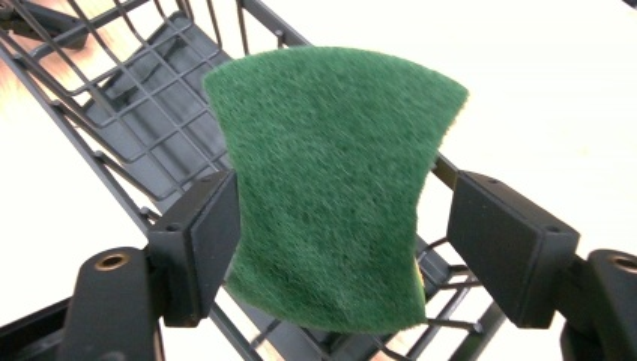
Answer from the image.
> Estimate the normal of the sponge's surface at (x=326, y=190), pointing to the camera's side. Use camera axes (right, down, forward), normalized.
[-0.13, 0.31, -0.94]
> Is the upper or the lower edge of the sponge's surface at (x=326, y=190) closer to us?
Upper
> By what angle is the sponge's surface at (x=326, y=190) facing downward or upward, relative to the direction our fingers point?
0°
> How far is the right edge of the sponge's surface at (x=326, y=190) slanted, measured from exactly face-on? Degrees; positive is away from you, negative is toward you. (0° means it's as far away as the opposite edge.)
-7
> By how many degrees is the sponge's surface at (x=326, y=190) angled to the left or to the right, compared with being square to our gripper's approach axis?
8° left
